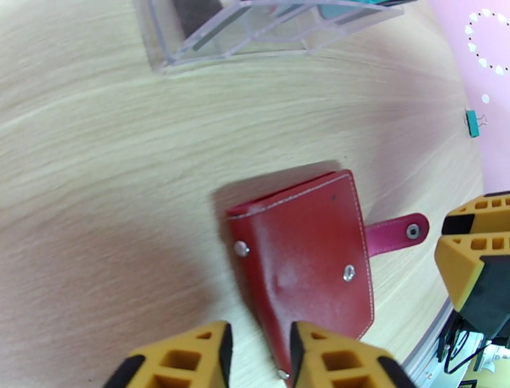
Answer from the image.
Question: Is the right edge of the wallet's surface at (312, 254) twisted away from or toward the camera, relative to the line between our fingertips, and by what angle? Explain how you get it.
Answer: Normal (right, down, forward): (0.50, -0.06, -0.86)
Line between the fingertips: (1.00, 0.00, 0.00)
Result: Away by 30°

